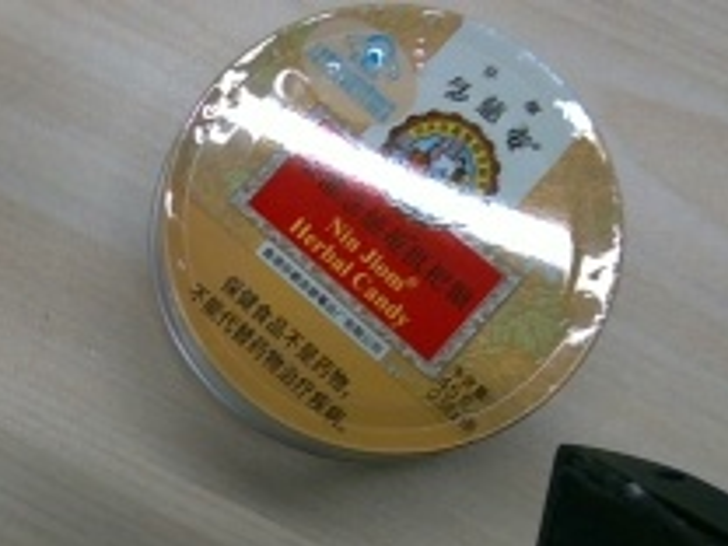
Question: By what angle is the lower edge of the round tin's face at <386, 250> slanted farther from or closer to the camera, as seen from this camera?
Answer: 17 degrees closer to the camera

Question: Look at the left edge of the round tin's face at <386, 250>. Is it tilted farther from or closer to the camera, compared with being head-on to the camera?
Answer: closer to the camera

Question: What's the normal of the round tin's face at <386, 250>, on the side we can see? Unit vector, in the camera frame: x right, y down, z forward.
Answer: x=0.32, y=-0.24, z=-0.92

